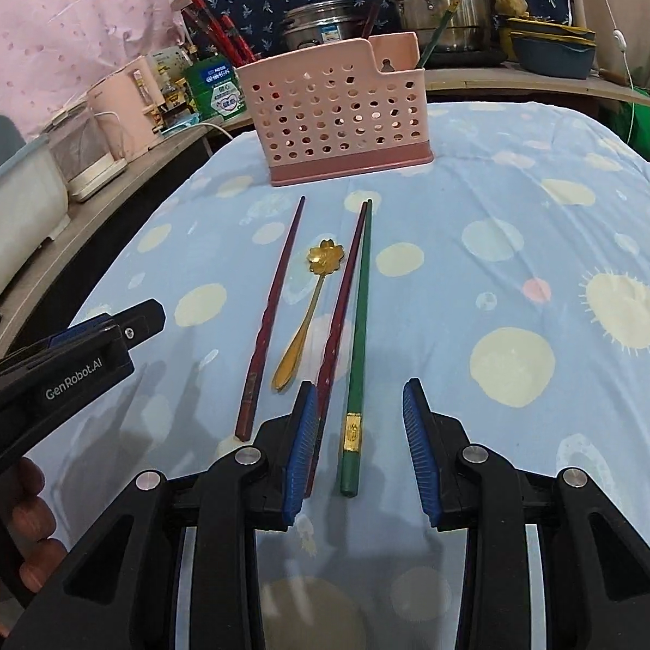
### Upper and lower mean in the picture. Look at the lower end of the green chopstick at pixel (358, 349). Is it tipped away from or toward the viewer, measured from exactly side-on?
toward

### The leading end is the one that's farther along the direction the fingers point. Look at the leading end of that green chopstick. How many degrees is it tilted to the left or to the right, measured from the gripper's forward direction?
4° right

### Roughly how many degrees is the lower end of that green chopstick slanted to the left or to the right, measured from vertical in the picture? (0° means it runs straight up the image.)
4° left

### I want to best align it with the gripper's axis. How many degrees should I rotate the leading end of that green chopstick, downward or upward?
turn it 32° down

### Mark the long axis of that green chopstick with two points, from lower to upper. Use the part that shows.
(347, 497) and (369, 200)

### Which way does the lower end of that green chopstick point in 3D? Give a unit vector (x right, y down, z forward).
[-0.12, 0.76, -0.64]

